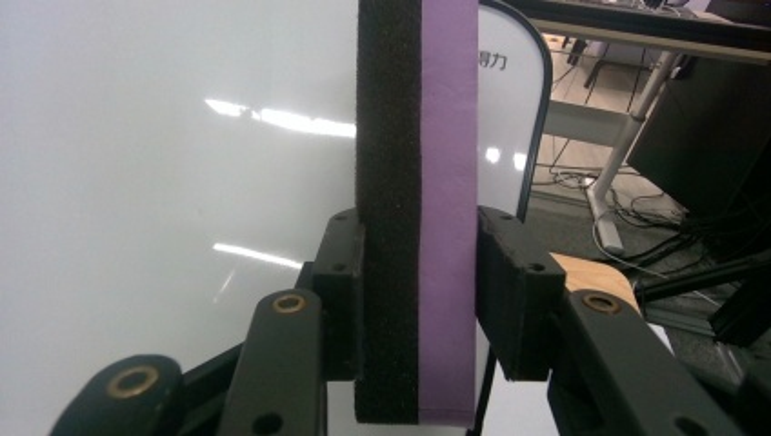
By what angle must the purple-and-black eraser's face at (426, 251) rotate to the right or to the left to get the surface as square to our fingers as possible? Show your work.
Normal (right, down, forward): (-0.04, 0.06, -1.00)
Fingers: (-0.01, -0.31, 0.95)
Result: Turn it right by 3°
